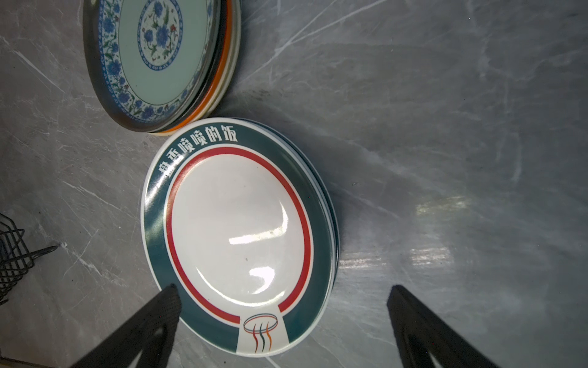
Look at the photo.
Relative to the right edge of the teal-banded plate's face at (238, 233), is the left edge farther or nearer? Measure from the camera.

farther

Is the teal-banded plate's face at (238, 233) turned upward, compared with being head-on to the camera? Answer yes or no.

no

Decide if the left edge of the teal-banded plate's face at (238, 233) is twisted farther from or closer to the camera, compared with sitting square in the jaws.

farther

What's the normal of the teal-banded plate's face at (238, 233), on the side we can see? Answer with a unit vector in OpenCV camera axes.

[-0.31, 0.16, -0.94]

